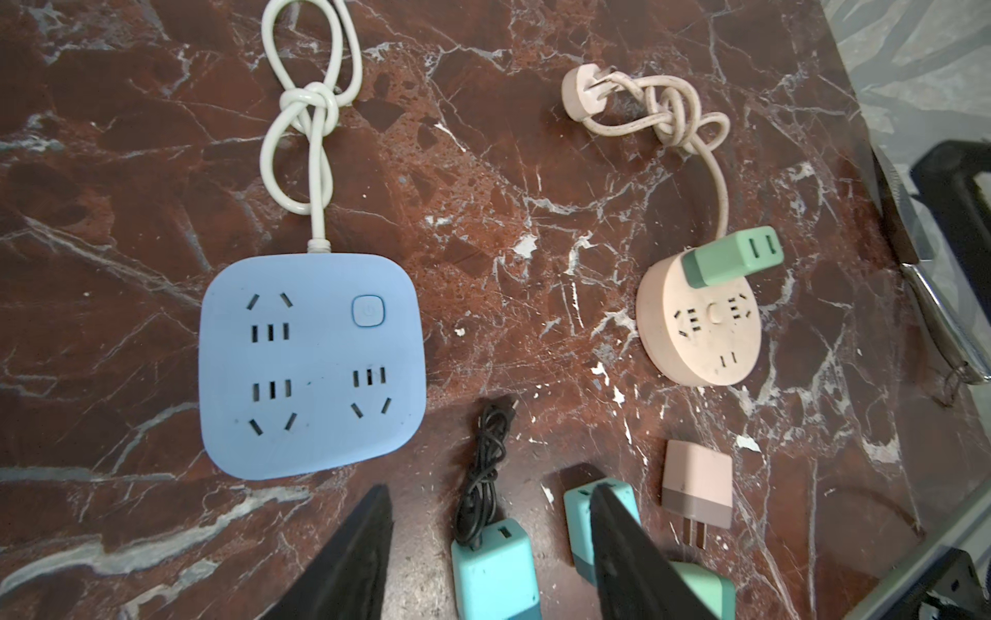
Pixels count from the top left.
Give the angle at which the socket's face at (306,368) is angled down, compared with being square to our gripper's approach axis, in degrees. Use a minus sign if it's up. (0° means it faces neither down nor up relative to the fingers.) -39
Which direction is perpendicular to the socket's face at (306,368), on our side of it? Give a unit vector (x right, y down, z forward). [0.34, -0.20, -0.92]
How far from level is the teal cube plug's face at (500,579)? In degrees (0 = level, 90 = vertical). 3°
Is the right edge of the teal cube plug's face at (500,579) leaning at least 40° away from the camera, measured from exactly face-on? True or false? False
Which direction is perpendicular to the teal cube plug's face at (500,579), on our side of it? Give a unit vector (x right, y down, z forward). [0.35, -0.14, -0.93]
